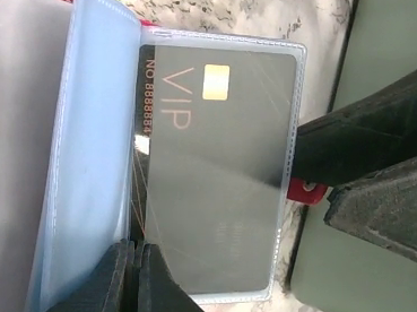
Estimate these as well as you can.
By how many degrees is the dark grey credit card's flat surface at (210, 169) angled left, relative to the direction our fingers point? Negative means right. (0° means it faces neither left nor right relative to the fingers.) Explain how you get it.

Normal (right, down, forward): [0.36, 0.17, -0.92]
Fingers: [-0.08, -0.71, 0.70]
Result: -17

